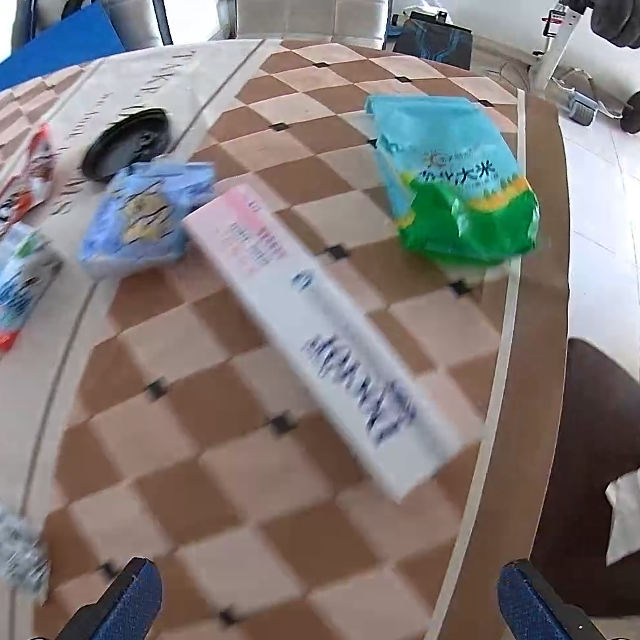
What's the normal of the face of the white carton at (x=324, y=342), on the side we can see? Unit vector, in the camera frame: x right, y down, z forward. (-0.04, -0.42, -0.91)
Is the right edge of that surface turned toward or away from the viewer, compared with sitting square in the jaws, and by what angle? 1° toward.
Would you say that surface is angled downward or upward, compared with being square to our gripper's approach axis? Up.
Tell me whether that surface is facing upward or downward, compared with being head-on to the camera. Up.
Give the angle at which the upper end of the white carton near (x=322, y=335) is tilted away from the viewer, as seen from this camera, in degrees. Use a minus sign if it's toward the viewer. 24
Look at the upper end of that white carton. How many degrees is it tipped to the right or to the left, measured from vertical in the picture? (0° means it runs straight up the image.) 38° left.
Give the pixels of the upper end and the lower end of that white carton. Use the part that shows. (x=210, y=197) and (x=427, y=479)
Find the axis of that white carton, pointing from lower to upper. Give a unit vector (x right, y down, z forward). (-0.57, -0.74, 0.37)
